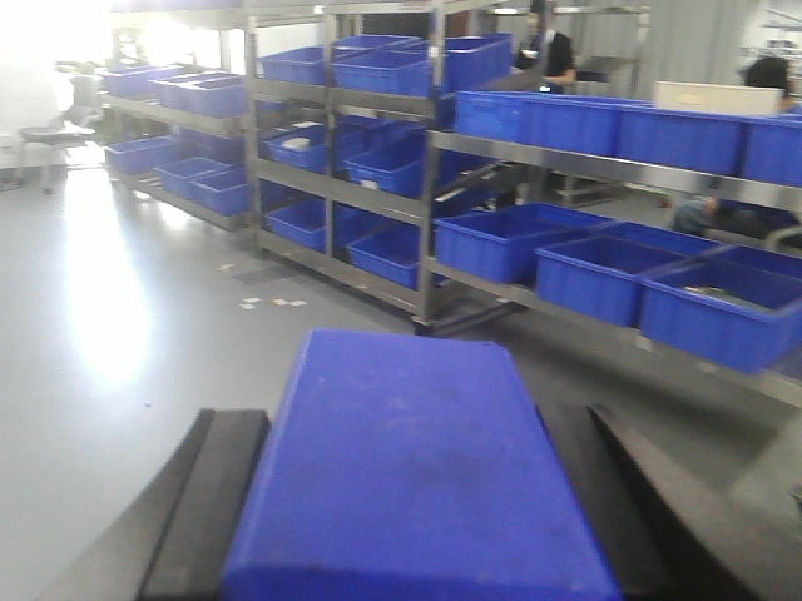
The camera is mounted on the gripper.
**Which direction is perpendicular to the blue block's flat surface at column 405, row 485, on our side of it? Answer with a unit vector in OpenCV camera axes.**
(0.04, -0.91, -0.42)

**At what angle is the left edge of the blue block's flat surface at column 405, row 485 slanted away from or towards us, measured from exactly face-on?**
3° towards us

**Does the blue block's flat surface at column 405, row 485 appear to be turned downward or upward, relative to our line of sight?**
upward

